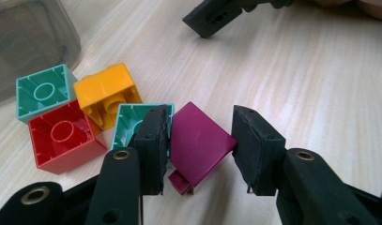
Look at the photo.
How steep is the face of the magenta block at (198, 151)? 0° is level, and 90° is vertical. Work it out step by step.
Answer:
Normal (right, down, forward): [0.09, -0.49, -0.87]
Up: [-0.02, -0.47, -0.88]
Result: 6°
